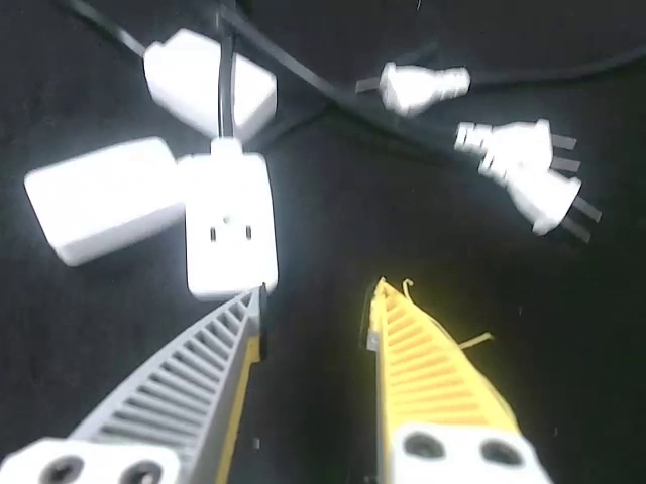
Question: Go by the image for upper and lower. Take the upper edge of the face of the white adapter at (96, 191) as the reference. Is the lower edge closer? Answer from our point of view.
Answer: yes

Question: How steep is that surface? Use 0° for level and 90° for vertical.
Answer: 5°

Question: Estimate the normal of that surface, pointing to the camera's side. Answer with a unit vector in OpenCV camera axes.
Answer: x=0.19, y=-0.42, z=-0.89

